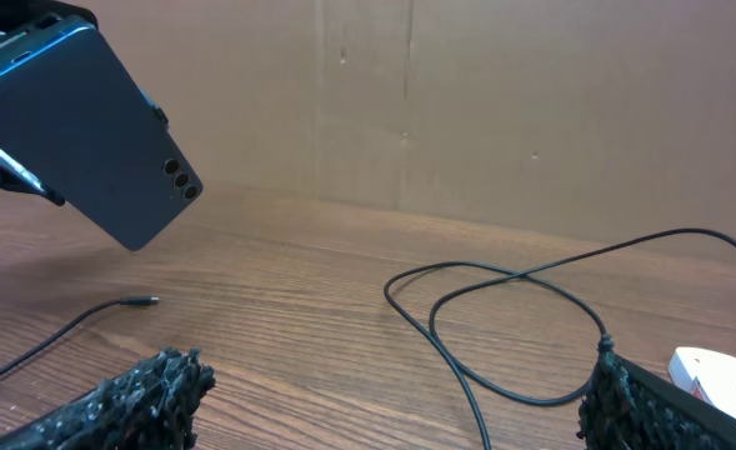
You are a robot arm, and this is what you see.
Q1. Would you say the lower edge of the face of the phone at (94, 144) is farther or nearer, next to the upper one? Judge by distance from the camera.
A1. farther

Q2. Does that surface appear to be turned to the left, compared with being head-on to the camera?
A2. no

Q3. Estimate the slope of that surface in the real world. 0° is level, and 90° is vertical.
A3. 74°

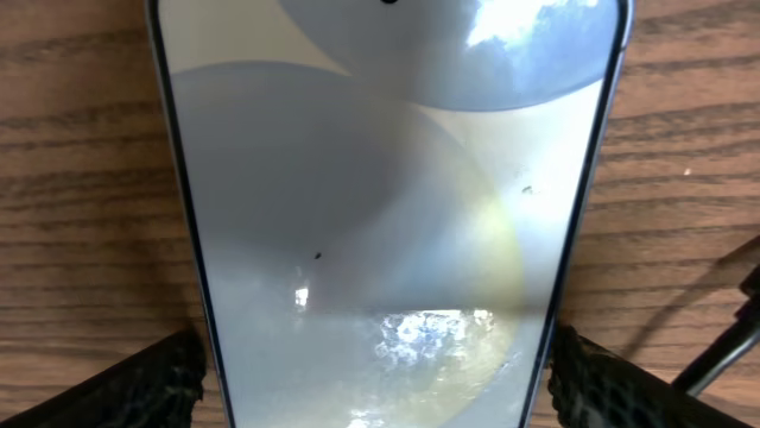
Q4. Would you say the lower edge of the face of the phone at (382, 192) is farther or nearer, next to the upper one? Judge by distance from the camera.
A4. farther

